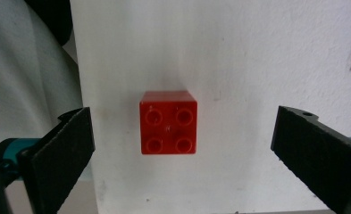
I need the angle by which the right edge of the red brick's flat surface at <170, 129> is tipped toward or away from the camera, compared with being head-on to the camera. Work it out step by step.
Normal (right, down, forward): [0.14, 0.19, -0.97]
Result: 7° away
